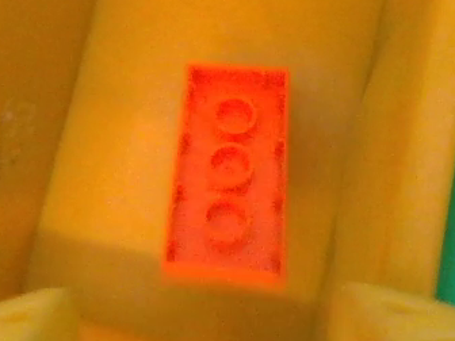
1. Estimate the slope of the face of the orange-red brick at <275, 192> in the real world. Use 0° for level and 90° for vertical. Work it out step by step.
Normal (right, down, forward): [-0.04, -0.17, -0.98]
Up: [-0.11, 0.01, -0.99]
Result: 11 deg
